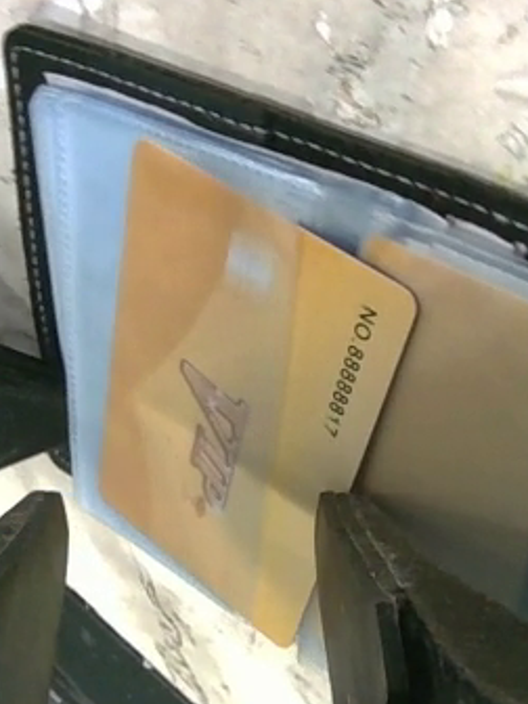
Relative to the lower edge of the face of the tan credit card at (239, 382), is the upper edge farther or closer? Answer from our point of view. closer
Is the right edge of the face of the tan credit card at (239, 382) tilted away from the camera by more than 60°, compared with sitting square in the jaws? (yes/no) no
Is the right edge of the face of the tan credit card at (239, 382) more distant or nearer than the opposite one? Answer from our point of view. nearer
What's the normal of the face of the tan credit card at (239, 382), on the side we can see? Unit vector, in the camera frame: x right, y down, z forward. [-0.61, 0.37, -0.70]
